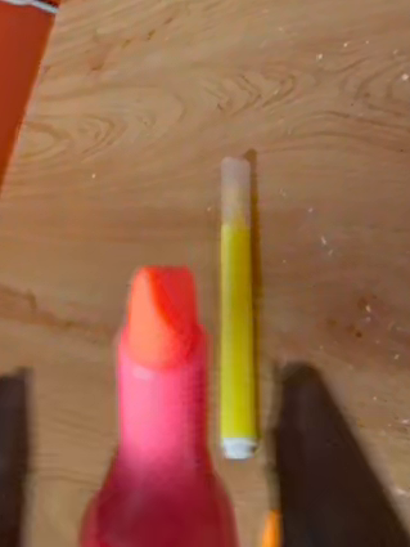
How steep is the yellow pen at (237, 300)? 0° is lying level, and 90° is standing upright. 0°
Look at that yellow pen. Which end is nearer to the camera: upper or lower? the lower end
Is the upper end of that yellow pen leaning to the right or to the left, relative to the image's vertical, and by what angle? 1° to the left
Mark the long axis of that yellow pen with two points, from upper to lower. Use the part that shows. (235, 157) and (239, 460)
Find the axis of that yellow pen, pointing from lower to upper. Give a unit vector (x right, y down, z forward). [0.02, -0.92, 0.39]
